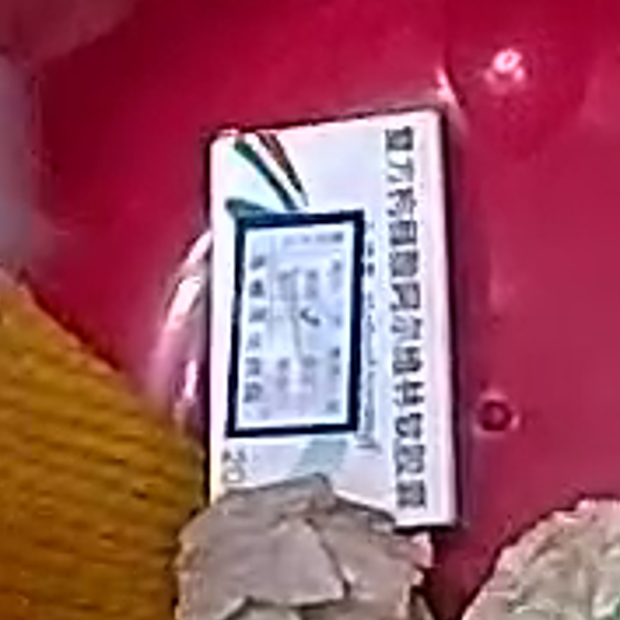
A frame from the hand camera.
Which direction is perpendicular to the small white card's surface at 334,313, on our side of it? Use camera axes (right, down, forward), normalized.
x=-0.25, y=-0.29, z=-0.92
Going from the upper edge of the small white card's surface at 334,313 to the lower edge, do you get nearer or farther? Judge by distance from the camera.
nearer
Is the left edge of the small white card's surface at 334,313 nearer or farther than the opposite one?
farther
